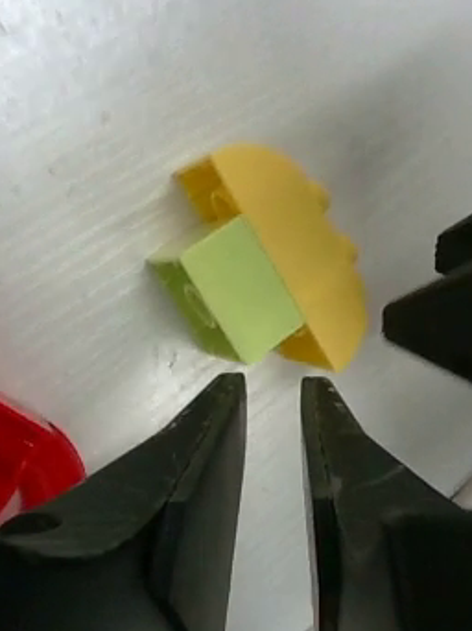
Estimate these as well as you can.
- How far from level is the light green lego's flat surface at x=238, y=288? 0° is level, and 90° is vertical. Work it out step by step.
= Normal (right, down, forward): [0.27, 0.06, -0.96]
Up: [0.35, 0.04, -0.94]
Result: 5°
